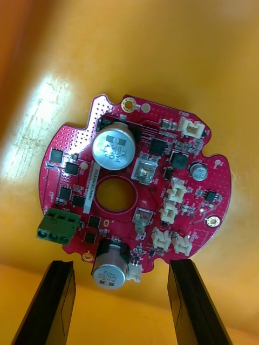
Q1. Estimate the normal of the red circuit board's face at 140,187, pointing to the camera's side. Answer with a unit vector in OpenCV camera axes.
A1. (-0.02, 0.37, -0.93)

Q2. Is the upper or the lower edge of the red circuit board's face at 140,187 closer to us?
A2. Upper

